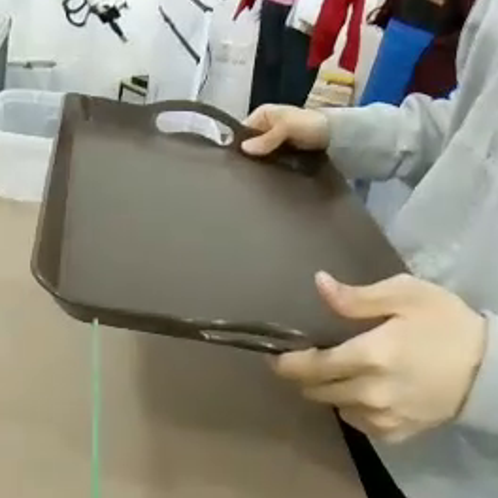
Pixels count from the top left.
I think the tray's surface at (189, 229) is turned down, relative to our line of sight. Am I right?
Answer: No.
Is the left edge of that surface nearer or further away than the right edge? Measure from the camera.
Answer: Nearer.
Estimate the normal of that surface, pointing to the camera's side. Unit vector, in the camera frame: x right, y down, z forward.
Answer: (0.30, -0.85, -0.43)
